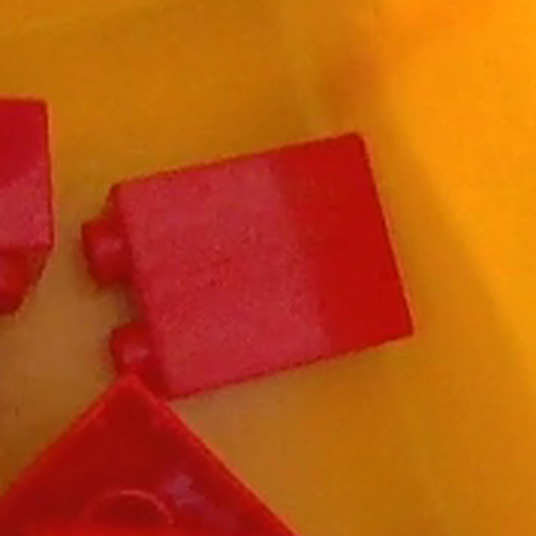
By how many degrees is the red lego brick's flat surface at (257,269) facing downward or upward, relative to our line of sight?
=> up by 7 degrees
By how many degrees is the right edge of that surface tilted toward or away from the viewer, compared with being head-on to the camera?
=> away by 13 degrees
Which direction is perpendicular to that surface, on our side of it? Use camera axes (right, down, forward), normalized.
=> [0.24, -0.12, -0.96]
